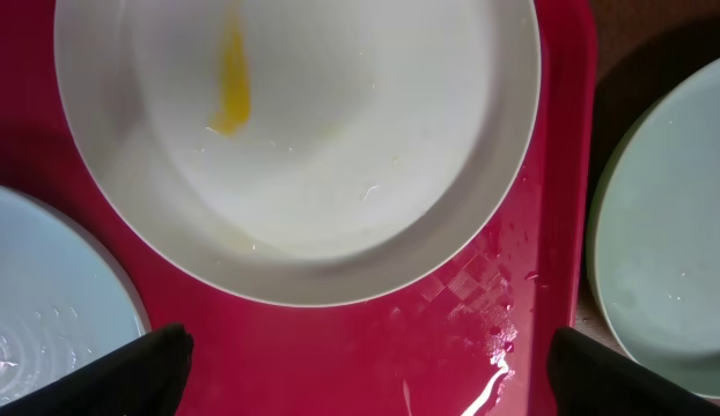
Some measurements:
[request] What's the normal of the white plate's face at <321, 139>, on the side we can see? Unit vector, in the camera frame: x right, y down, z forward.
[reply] [0.07, 0.22, -0.97]
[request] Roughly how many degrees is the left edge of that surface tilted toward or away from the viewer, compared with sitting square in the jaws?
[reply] Toward the viewer by 5 deg
